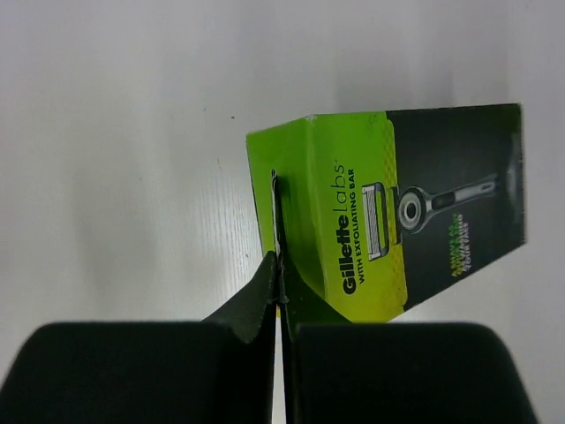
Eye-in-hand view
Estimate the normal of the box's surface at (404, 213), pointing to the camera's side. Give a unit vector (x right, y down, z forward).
x=0.55, y=0.03, z=-0.83
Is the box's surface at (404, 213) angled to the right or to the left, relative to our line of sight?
right
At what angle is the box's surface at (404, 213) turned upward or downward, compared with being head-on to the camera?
3 degrees down
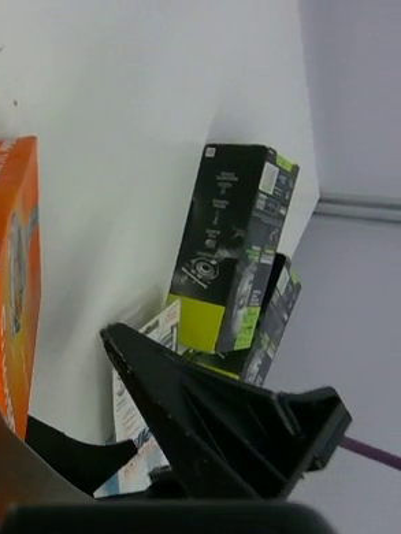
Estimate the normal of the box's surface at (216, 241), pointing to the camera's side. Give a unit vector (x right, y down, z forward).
x=-0.33, y=-0.05, z=-0.94
